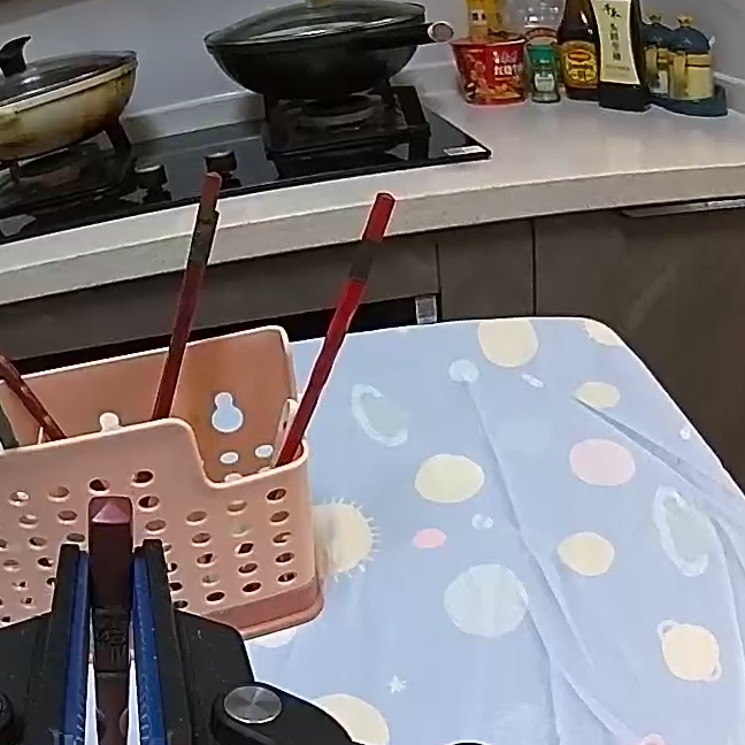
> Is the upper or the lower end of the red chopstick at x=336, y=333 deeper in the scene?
Lower.
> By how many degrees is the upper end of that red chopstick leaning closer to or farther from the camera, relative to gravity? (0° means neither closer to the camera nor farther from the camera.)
17° farther.
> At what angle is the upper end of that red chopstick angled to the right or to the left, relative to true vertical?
29° right.
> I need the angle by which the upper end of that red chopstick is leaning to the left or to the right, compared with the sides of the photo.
21° right.
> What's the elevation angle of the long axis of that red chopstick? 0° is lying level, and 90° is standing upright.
58°.
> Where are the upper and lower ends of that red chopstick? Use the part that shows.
x=387, y=193 and x=279, y=470
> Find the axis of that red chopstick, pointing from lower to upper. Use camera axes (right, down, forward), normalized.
x=0.39, y=-0.90, z=-0.20
